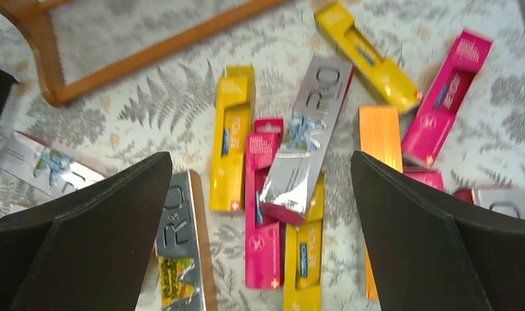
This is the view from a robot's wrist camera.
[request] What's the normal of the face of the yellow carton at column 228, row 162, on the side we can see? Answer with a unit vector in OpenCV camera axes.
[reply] [-0.17, -0.23, -0.96]
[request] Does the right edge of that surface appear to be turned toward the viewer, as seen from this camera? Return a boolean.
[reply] true
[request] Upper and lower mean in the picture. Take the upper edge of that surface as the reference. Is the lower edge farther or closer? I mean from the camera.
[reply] closer
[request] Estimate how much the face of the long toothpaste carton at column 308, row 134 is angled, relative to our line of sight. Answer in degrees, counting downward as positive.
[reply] -30
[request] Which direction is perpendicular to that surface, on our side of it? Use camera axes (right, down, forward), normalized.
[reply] [-0.10, -0.45, -0.89]
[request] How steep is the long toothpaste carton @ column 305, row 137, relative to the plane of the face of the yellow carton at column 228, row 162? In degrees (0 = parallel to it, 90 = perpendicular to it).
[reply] 14 degrees
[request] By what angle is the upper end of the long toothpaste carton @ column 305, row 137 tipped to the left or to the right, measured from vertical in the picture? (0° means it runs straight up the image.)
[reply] to the right by 22 degrees
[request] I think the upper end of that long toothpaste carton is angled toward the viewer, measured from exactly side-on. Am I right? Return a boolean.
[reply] false
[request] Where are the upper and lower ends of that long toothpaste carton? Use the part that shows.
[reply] column 337, row 58 and column 273, row 218
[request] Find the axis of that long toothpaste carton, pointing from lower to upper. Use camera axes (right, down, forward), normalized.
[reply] [0.39, -0.84, 0.38]
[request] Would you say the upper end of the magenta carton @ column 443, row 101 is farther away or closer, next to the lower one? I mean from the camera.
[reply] farther away
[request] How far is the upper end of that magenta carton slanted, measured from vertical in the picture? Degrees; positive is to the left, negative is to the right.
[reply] -28
